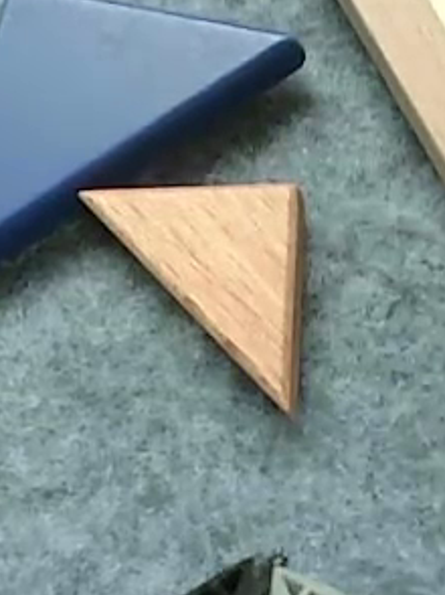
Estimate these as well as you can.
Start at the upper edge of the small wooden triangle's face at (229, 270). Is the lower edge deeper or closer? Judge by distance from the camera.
closer

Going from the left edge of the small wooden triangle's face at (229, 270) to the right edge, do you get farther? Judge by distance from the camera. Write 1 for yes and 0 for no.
0

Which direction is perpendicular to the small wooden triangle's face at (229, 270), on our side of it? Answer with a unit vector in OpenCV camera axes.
[-0.24, -0.28, -0.93]

